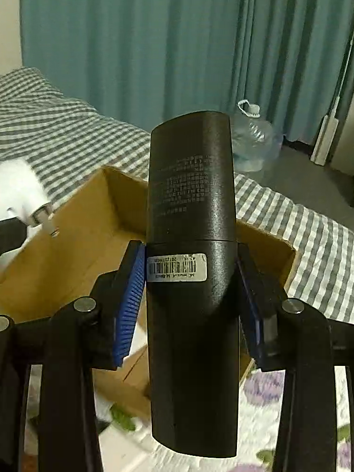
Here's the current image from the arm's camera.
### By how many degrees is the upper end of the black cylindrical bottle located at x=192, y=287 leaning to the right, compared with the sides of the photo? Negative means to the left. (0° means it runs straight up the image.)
-1

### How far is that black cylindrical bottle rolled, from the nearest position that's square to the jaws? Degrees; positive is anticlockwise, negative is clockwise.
1

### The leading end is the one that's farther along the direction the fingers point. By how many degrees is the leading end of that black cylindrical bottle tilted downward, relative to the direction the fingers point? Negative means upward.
-54

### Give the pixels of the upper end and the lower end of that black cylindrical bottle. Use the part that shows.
x=189, y=111 and x=195, y=458

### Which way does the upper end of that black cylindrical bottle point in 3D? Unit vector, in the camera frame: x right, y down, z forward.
[0.00, -0.99, 0.15]

